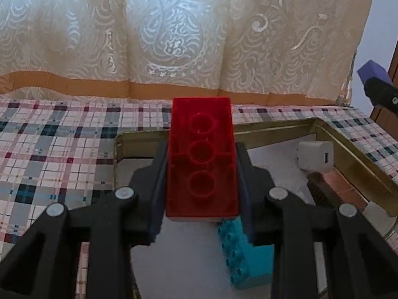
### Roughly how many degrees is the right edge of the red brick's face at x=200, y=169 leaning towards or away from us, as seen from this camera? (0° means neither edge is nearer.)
0°

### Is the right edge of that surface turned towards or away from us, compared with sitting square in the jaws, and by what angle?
1° towards

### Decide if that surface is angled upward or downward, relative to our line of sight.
up

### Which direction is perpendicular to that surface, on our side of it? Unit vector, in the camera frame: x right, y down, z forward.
x=-0.01, y=-0.36, z=-0.93

